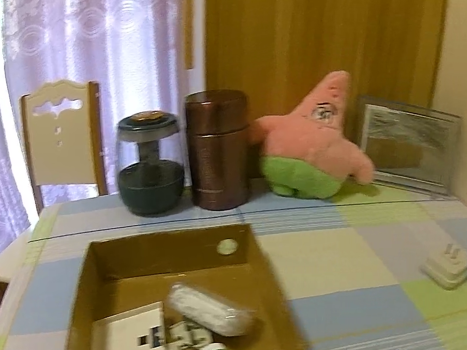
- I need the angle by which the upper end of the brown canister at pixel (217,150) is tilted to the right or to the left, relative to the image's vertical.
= 2 degrees left
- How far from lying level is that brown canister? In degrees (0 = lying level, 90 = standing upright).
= 84 degrees
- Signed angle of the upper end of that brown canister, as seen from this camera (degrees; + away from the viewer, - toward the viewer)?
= -15
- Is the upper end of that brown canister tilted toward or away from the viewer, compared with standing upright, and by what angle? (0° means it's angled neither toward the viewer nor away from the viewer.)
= 6 degrees away
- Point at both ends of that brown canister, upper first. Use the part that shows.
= (216,90) and (219,210)
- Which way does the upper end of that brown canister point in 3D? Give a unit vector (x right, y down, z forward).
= (-0.02, -0.95, -0.32)
